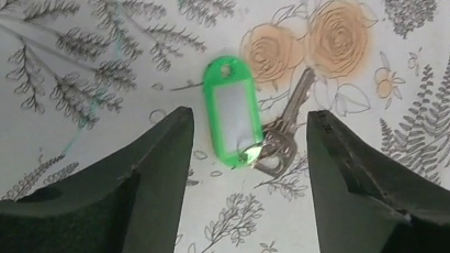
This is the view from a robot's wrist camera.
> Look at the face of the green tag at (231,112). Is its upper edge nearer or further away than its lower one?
Nearer
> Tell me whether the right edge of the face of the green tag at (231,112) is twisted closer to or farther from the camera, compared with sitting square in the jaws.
Farther from the camera
